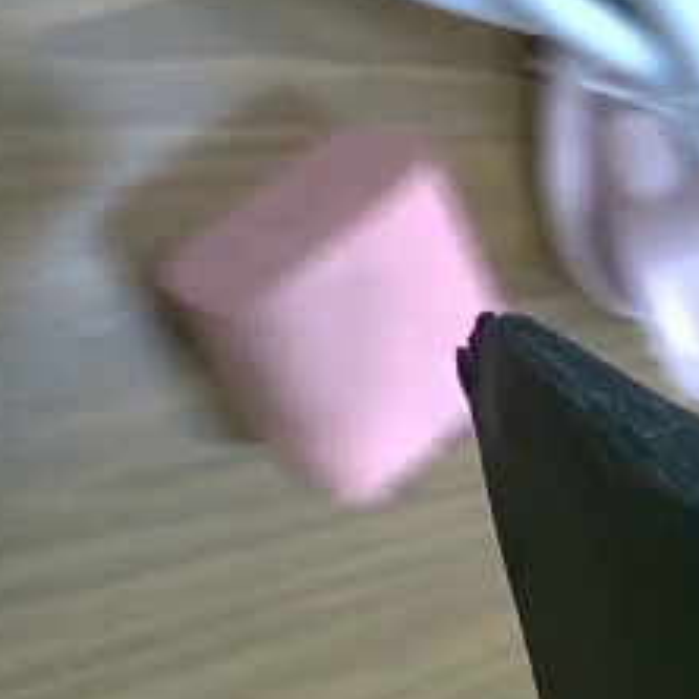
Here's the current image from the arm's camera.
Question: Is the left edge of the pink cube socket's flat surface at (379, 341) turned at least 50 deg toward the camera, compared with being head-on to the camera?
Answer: no

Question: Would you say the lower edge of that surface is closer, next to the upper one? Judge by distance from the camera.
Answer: no

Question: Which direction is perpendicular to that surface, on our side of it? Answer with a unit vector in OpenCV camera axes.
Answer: [0.54, 0.32, -0.78]

